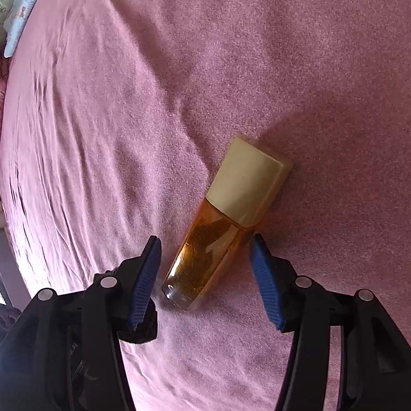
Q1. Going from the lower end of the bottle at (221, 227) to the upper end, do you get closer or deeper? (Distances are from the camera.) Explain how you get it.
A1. Ends: upper (263, 145); lower (176, 306)
Axis, lower to upper (right, down, forward): x=0.37, y=-0.80, z=-0.47
Result: Closer

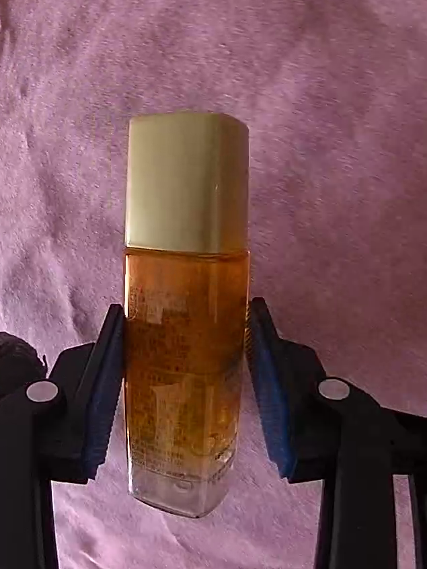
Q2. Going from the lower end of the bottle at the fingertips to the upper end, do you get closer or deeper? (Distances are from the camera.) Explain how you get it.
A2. Ends: upper (183, 112); lower (182, 517)
Axis, lower to upper (right, down, forward): x=0.01, y=-0.98, z=-0.19
Result: Closer

